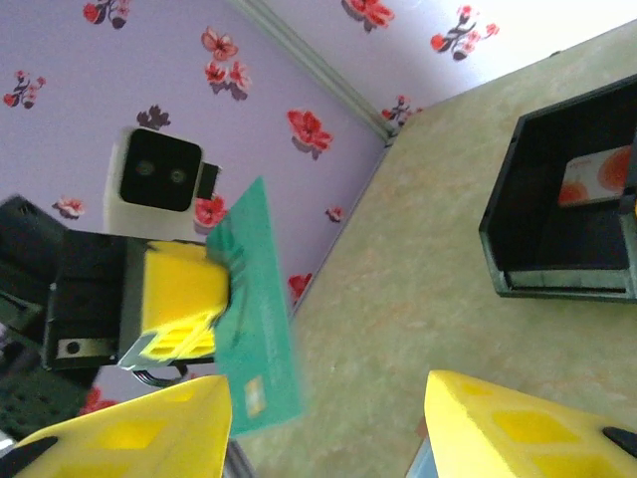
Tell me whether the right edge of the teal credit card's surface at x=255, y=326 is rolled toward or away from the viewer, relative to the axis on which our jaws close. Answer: Toward the viewer
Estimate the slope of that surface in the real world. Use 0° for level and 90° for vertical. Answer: 26 degrees
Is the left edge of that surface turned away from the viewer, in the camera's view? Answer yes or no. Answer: Yes
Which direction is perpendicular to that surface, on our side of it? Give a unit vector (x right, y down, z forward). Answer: [-0.77, -0.15, -0.62]
